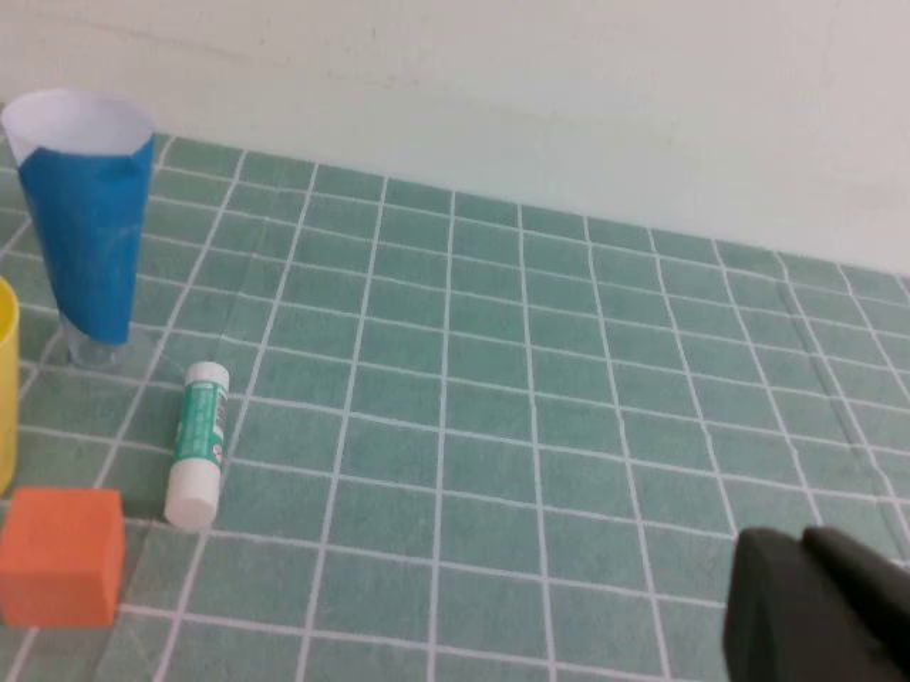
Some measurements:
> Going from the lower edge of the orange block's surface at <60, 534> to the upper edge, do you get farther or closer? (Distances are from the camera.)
farther
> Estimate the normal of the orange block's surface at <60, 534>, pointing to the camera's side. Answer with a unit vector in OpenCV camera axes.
[0.23, -0.73, -0.64]
